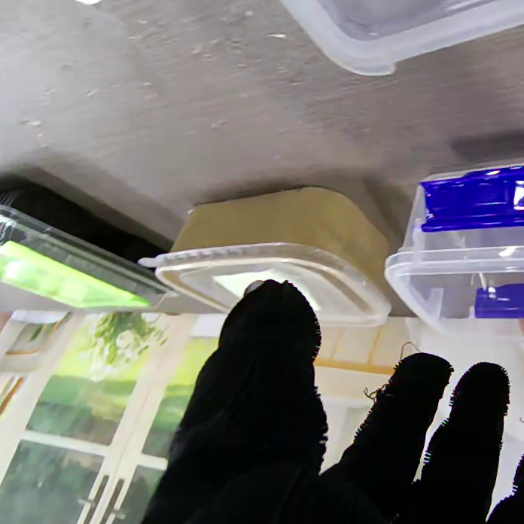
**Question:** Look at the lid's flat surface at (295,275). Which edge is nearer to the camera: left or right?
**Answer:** Right

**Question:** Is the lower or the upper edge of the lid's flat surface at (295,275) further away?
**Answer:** Lower

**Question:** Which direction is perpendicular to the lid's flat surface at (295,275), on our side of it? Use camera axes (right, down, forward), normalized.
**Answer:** x=-0.32, y=0.89, z=-0.33

